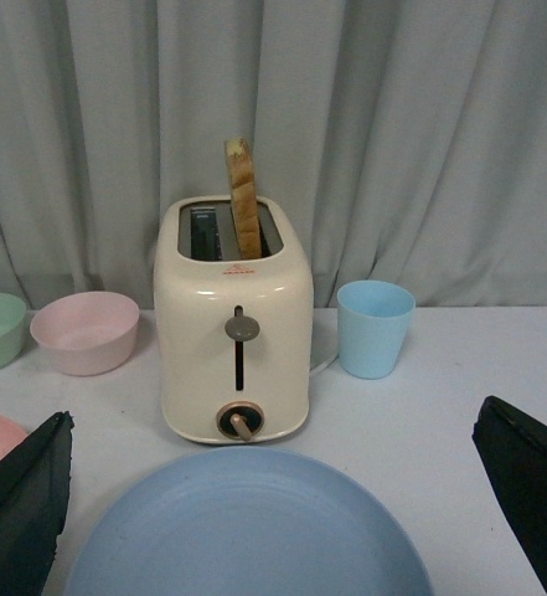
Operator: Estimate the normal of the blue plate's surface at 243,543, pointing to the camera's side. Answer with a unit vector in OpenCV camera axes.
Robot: x=0.03, y=-0.85, z=-0.52
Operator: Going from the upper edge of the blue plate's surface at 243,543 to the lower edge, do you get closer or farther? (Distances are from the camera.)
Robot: Closer
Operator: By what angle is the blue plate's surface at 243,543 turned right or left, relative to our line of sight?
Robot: Right by 1 degree
